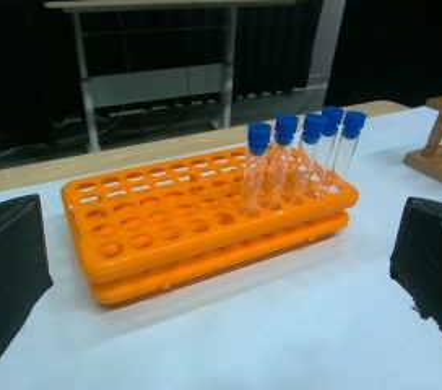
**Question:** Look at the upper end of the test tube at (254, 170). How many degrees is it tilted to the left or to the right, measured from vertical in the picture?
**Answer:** 8 deg to the right.

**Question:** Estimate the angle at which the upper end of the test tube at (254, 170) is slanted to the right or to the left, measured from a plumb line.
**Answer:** 0 deg.

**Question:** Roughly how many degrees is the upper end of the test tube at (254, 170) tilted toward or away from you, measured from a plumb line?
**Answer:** 4 deg toward me.

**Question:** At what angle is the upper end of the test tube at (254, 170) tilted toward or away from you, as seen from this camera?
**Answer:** 34 deg toward me.

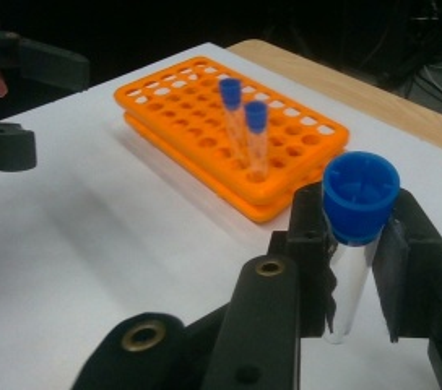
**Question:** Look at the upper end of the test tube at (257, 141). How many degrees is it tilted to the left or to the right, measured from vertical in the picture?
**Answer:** 3 deg to the left.

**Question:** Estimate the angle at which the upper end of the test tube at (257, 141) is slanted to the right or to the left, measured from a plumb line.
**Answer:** 3 deg to the right.

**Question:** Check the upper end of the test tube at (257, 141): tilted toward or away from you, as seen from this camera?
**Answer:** Toward me.

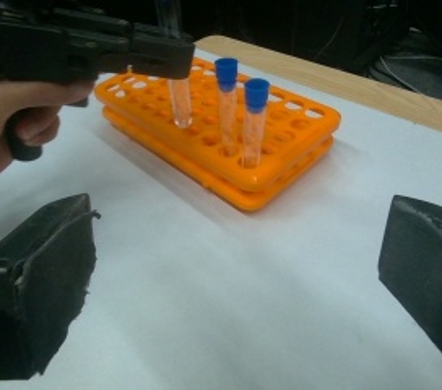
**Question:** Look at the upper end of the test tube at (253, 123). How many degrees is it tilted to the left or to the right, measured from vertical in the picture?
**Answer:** 5 deg to the right.

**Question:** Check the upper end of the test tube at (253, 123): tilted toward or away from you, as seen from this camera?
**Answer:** Toward me.

